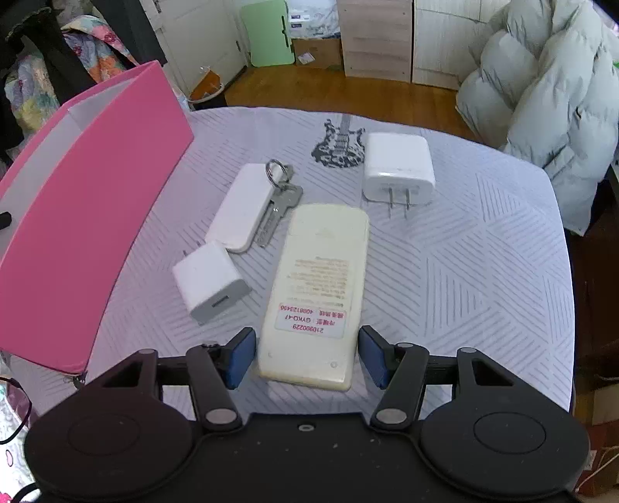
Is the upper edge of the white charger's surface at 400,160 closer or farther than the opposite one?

Farther

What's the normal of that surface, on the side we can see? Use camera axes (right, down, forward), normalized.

(-0.13, -0.51, -0.85)

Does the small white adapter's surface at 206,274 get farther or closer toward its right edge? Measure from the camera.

Closer

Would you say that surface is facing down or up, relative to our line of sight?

Up

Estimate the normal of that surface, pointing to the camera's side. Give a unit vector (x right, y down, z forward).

(-0.10, -0.56, -0.82)

